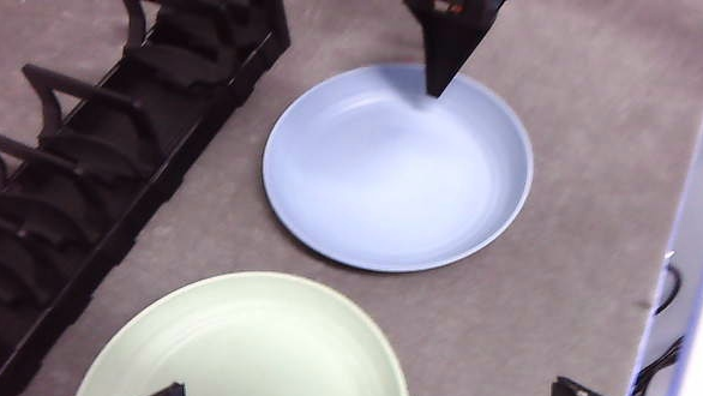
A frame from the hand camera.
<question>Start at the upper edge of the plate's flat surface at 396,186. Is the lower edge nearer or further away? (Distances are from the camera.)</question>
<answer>nearer</answer>
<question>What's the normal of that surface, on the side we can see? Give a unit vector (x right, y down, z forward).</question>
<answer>x=-0.06, y=-0.61, z=-0.79</answer>
